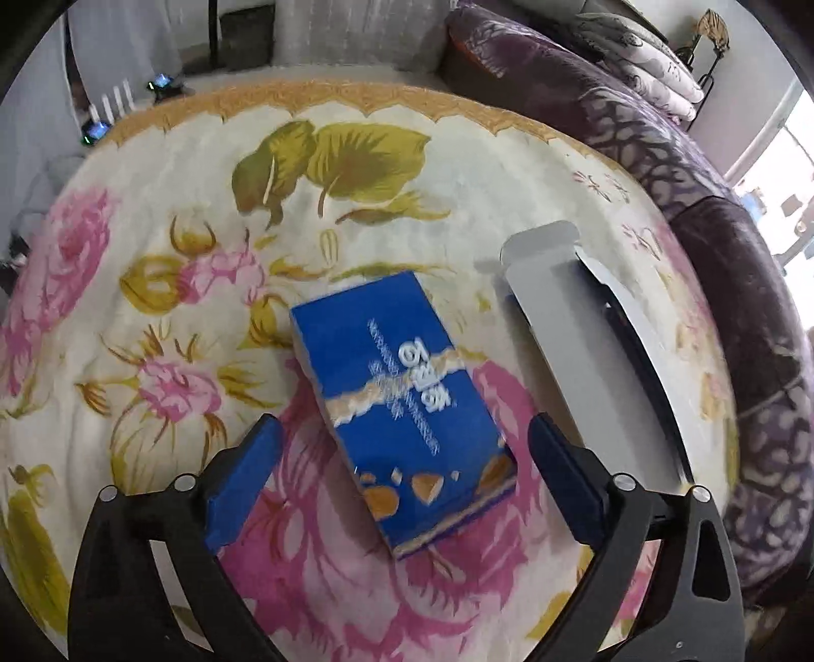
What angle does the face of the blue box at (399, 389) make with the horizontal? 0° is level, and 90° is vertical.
4 deg

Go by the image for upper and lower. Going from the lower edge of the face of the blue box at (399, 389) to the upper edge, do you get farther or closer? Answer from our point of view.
farther

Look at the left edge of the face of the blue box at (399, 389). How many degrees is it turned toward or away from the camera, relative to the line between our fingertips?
toward by 8 deg

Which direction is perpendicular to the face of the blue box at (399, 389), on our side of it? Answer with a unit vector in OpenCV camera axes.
(0.14, -0.43, -0.89)

